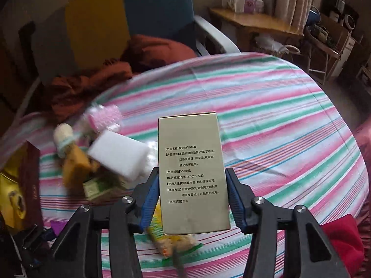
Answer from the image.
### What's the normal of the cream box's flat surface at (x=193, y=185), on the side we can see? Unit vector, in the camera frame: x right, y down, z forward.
[-0.08, -0.35, -0.93]

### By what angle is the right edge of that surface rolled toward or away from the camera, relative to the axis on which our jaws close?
Toward by 2 degrees

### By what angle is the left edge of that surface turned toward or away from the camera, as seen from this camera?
Away by 2 degrees

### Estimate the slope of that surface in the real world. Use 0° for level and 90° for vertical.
10 degrees

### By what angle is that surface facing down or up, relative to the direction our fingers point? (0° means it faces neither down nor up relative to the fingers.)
Up by 38 degrees

